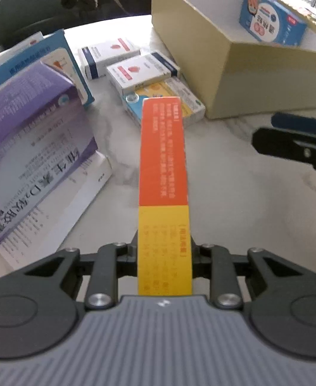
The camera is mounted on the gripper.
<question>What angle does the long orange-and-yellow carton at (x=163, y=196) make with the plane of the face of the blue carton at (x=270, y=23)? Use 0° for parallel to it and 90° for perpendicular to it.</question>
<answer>19 degrees</answer>
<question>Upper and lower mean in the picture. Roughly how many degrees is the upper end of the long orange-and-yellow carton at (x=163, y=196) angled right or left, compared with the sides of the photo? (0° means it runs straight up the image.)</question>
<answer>0 degrees</answer>
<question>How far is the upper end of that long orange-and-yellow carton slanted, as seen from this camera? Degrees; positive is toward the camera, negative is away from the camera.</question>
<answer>-24</answer>
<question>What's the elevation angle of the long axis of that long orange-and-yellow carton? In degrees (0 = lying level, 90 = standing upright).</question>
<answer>1 degree</answer>
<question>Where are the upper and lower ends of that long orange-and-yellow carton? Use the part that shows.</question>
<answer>(x=162, y=96) and (x=164, y=296)</answer>
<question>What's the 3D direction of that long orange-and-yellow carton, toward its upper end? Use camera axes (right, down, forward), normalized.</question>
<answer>x=0.00, y=-0.94, z=0.35</answer>
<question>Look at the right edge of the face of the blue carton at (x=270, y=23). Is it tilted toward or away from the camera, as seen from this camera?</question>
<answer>Toward</answer>
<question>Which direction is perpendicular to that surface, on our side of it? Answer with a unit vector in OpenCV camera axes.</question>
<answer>x=-0.95, y=0.31, z=-0.09</answer>
